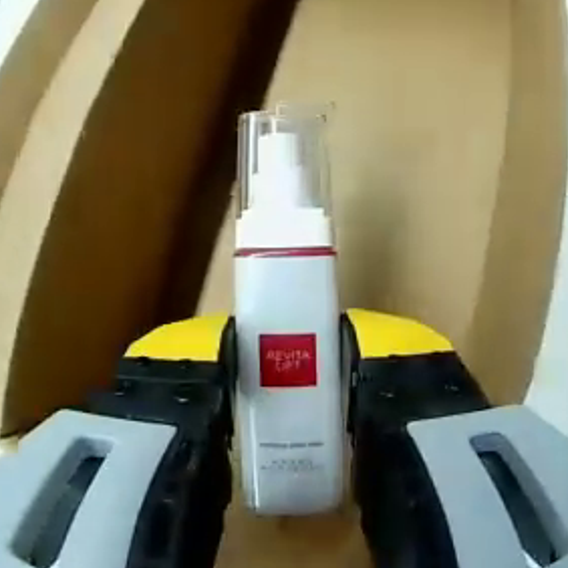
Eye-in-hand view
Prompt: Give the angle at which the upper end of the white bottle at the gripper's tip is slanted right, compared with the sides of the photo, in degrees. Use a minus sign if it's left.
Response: -3

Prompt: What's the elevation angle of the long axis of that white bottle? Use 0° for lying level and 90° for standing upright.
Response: 1°.

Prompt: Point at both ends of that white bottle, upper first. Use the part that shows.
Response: (276, 109) and (299, 514)

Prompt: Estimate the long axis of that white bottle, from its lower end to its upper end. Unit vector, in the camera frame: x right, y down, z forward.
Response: x=-0.05, y=-1.00, z=0.03

